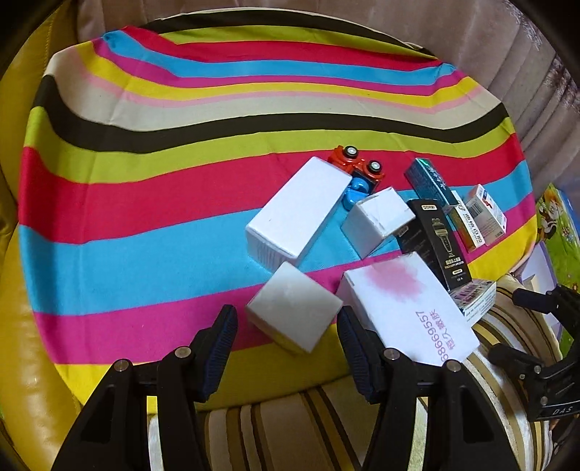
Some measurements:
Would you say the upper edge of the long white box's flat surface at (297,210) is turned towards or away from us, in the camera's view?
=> away
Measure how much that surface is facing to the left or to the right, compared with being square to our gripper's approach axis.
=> right by 8 degrees
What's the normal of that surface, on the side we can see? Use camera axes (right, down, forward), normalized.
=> x=0.15, y=-0.46, z=-0.88
